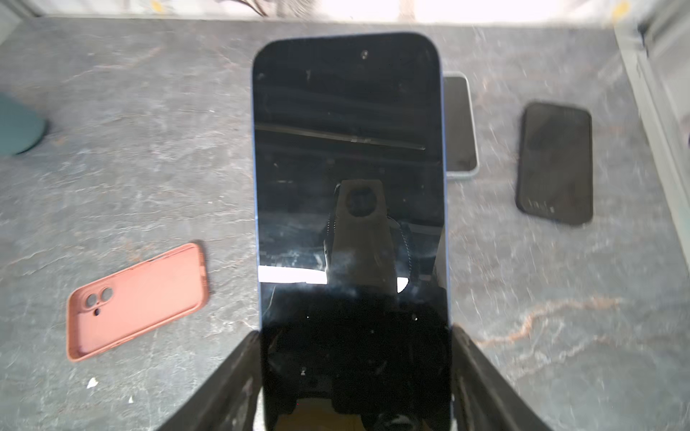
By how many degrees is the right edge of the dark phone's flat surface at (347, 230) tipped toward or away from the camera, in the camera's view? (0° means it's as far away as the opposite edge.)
Toward the camera by 5 degrees
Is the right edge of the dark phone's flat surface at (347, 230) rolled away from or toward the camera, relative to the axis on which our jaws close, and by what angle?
Toward the camera by 4 degrees
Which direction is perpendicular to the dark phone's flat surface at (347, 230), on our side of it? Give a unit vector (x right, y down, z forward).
[-0.09, 0.06, -0.99]
